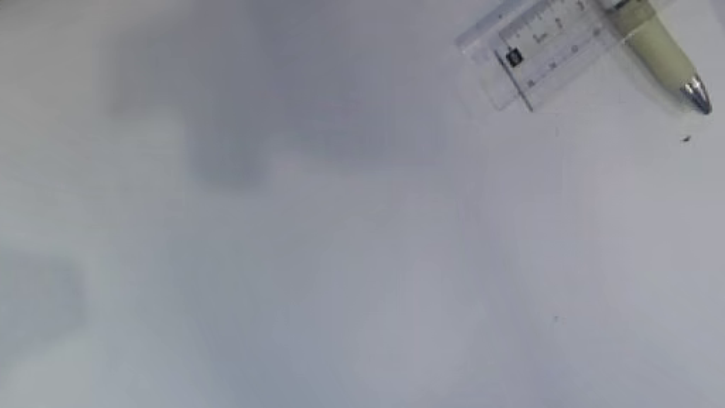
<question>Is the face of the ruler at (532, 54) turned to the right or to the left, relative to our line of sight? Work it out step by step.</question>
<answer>Normal (right, down, forward): [0.30, -0.01, -0.95]
Result: right</answer>
